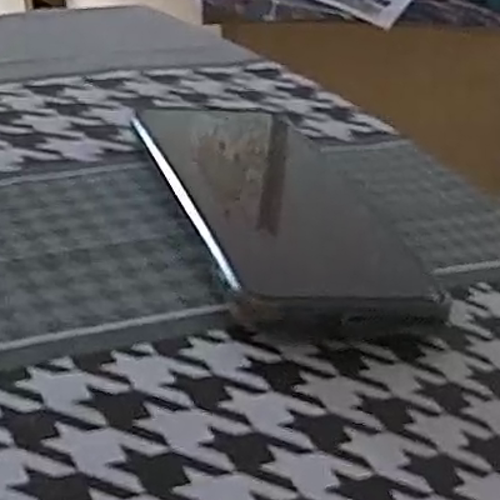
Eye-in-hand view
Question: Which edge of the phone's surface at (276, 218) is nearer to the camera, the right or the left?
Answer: Left

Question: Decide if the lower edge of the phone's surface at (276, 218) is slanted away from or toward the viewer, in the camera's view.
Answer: Toward

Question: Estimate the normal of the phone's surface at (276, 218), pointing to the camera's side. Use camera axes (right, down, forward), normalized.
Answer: [0.15, -0.86, -0.48]

